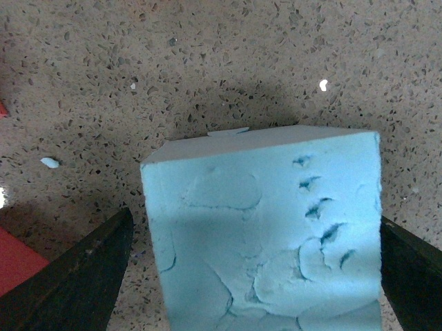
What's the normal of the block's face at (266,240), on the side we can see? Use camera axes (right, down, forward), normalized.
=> x=0.08, y=0.12, z=-0.99
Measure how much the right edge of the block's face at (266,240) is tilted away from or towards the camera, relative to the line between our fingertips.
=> Away by 4°
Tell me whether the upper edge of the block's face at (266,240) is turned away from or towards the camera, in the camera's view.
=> Towards
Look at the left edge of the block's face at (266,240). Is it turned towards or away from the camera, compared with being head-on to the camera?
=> Towards
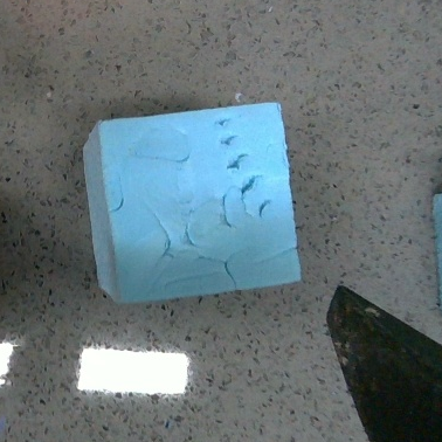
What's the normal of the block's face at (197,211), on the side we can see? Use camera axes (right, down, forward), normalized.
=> x=0.37, y=-0.06, z=-0.93
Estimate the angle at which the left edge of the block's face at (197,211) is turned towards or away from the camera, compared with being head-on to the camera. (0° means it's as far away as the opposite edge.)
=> Towards by 19°
